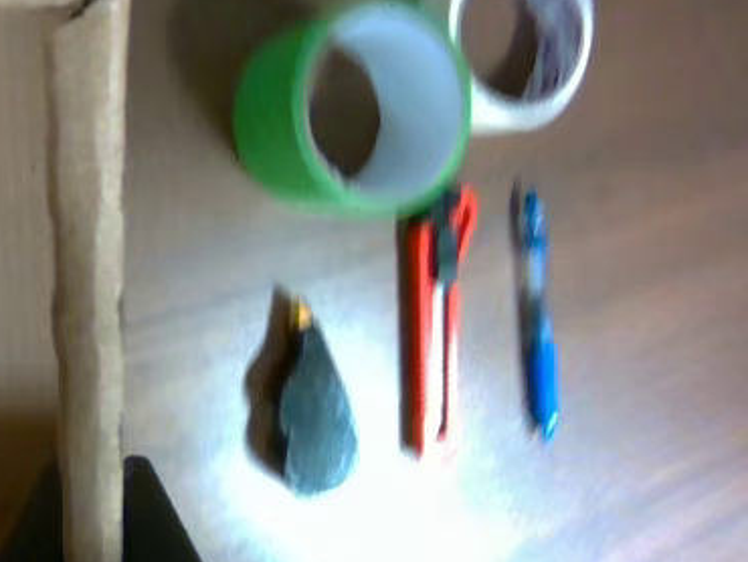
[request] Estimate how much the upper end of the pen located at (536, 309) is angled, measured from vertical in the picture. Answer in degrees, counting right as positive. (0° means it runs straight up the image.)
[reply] -4
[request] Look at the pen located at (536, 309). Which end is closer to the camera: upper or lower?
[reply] upper
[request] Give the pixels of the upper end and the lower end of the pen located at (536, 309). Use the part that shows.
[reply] (527, 183) and (545, 439)
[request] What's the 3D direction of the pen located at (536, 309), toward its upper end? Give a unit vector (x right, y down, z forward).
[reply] [-0.08, -0.98, -0.18]
